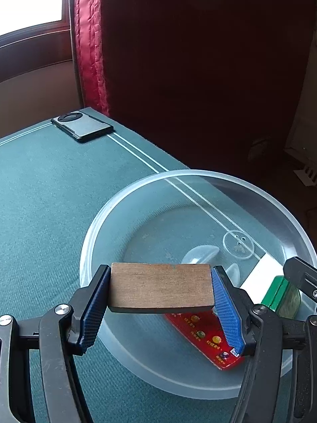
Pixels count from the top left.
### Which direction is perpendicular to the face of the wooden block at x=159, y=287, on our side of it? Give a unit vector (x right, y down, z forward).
(0.05, -0.62, -0.78)

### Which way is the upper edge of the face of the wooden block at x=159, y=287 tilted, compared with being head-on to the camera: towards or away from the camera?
away from the camera

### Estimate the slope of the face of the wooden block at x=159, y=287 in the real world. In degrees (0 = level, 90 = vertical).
4 degrees

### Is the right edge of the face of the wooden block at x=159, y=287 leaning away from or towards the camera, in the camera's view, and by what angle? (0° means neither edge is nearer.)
away from the camera by 3 degrees

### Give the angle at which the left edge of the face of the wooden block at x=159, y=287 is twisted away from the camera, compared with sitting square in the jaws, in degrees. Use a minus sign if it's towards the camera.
-3

